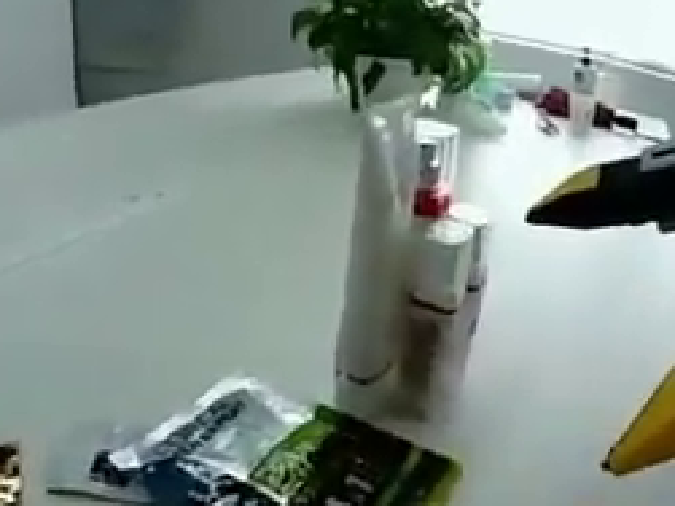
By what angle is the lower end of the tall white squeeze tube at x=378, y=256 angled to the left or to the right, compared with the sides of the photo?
5° left
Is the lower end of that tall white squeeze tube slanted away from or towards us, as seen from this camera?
Away
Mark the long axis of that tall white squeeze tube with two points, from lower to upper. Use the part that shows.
x=359, y=415 and x=389, y=96
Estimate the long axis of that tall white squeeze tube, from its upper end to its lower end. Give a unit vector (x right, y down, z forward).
(-0.05, 0.90, 0.44)
